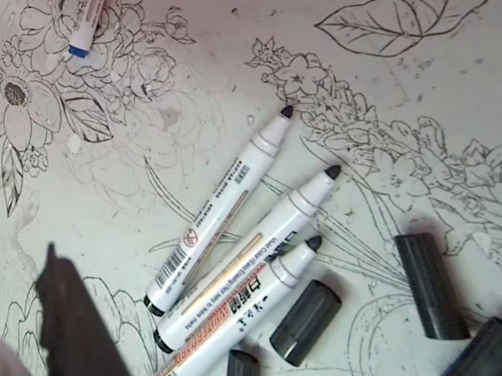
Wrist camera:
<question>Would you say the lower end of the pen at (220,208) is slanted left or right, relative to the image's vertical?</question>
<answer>Left</answer>
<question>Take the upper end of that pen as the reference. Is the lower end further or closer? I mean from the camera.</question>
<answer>Further</answer>
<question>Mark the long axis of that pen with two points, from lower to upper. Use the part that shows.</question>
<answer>(148,309) and (292,107)</answer>
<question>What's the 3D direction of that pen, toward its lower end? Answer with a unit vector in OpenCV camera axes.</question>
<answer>[-0.58, 0.77, 0.25]</answer>
